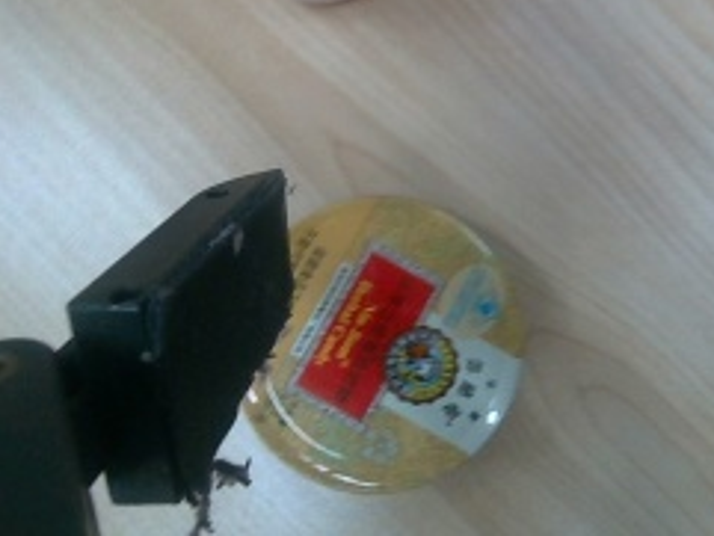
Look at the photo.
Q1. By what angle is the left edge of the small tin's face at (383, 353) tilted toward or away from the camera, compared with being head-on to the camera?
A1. away by 4 degrees

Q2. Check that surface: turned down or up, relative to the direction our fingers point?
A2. up

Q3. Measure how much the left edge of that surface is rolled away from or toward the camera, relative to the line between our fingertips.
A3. toward by 4 degrees

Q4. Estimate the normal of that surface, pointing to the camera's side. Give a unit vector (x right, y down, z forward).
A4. x=-0.11, y=-0.05, z=-0.99

